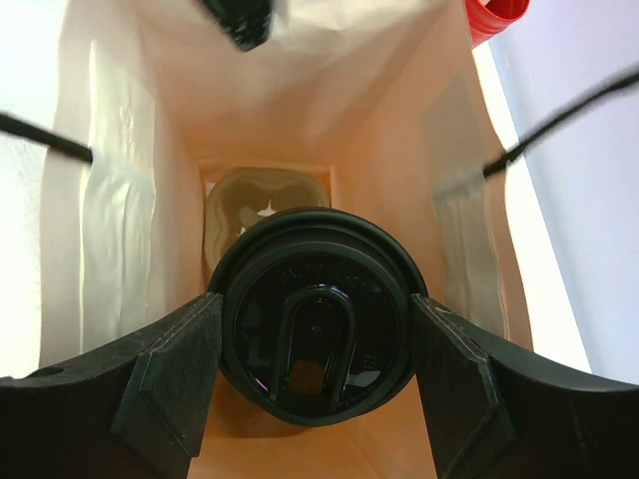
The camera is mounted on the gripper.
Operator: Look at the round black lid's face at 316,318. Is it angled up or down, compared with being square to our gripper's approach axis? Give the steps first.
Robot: Normal (right, down, forward): [0.01, 0.17, -0.99]
Fingers: [0.00, -0.76, 0.64]
Result: Up.
